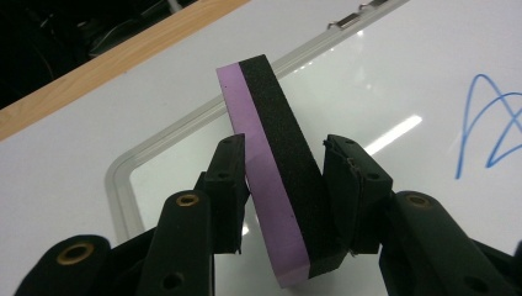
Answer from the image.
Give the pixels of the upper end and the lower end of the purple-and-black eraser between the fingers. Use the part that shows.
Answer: column 248, row 59 and column 311, row 279
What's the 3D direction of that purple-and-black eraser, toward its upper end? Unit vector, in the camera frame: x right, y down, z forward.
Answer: [-0.23, -0.87, 0.43]
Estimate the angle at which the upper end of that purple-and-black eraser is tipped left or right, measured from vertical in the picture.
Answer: 16 degrees left
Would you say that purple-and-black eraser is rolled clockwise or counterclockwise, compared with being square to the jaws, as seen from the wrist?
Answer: Counterclockwise
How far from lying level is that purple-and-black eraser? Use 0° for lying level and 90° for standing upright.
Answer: 9 degrees
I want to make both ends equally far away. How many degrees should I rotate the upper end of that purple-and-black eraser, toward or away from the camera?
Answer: Turn it 25 degrees toward the camera
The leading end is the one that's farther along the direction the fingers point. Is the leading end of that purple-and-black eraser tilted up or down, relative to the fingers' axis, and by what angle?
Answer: 46 degrees up
